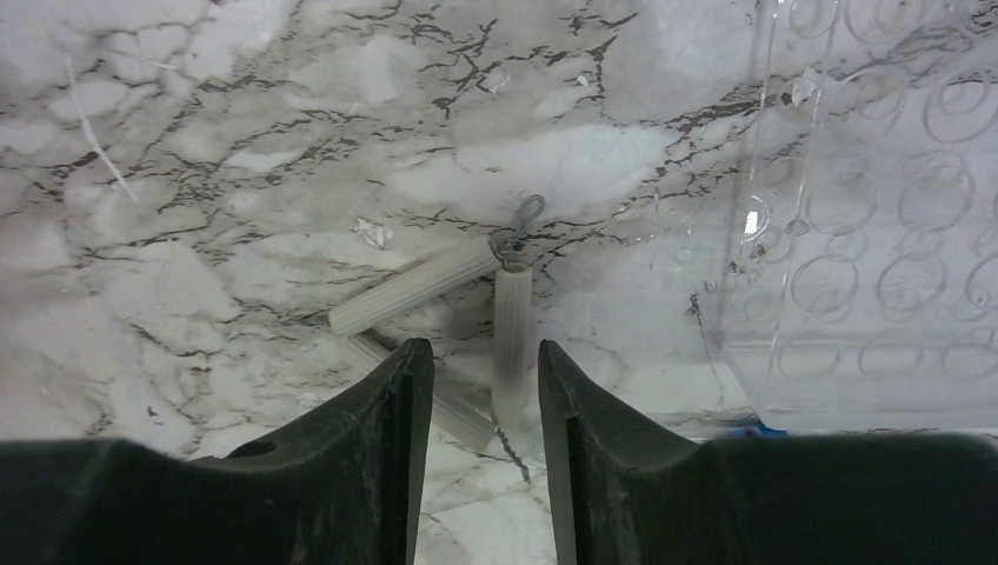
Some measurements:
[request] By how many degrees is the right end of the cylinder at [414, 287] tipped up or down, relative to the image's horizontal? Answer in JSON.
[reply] {"direction": "up", "degrees": 27}
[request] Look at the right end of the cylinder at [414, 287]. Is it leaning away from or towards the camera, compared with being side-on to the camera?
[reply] Towards
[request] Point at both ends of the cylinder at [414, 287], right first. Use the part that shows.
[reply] [492, 247] and [331, 329]
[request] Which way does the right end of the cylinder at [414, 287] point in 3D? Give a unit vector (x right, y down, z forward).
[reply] [0.89, -0.44, -0.15]
